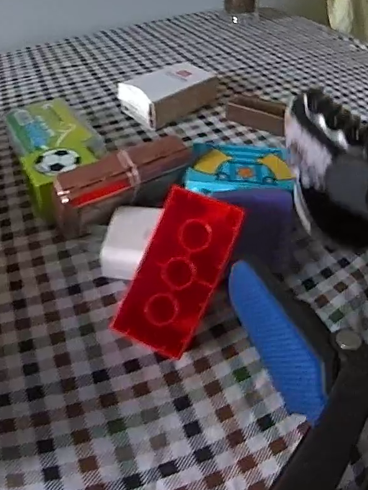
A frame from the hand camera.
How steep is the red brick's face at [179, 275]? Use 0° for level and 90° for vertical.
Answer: 42 degrees
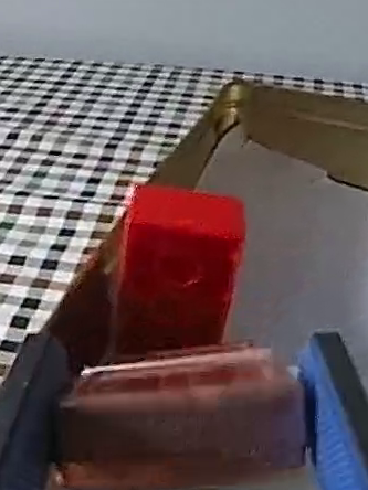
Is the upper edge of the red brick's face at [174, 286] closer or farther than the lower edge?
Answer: closer
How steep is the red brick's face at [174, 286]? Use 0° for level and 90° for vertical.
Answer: 88 degrees
